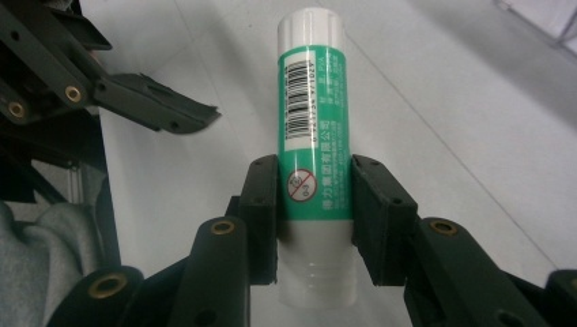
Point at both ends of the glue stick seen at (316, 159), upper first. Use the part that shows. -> (313, 8) and (318, 308)
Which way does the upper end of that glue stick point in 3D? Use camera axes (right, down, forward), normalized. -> (-0.01, -1.00, 0.08)
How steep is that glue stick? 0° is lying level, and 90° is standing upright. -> 15°.
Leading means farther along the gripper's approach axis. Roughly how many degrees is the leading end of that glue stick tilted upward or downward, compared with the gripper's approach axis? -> 67° up.
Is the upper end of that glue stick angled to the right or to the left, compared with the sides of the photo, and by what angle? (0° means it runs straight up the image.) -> 1° left.
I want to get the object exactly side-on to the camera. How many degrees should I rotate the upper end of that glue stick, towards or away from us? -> Turn it 7° towards us.
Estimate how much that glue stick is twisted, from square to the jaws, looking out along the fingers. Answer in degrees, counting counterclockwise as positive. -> 1
